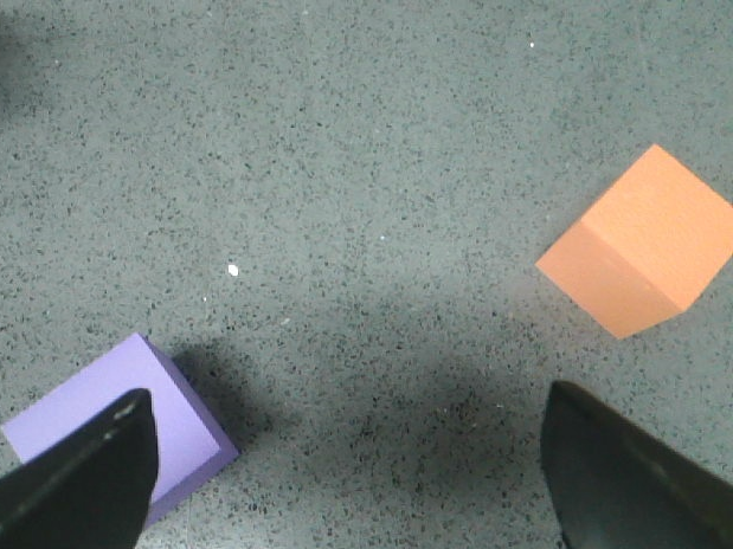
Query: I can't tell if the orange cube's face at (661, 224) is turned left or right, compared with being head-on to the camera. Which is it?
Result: Right.
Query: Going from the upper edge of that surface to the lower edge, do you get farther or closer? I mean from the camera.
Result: Closer.
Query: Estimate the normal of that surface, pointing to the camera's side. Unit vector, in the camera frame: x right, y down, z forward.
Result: x=0.09, y=-0.31, z=-0.95
